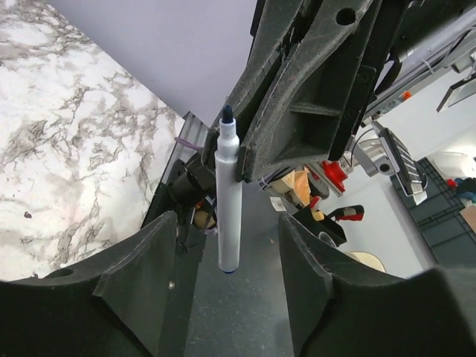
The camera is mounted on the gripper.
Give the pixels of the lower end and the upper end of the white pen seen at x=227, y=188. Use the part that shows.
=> x=230, y=273 and x=225, y=105
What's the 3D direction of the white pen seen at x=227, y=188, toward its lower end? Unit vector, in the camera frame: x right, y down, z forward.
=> [0.00, 0.74, 0.67]
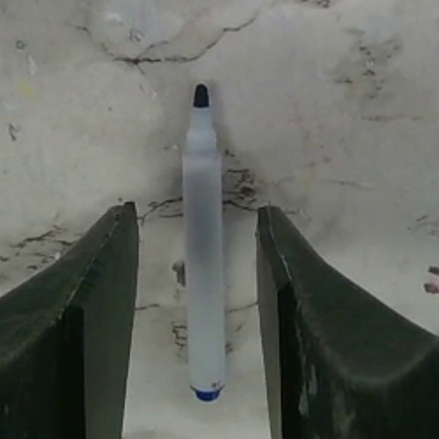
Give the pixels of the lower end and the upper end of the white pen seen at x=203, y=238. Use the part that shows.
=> x=206, y=401 and x=201, y=85
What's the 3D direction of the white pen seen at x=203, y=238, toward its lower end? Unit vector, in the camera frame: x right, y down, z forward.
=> [0.00, 0.86, 0.51]
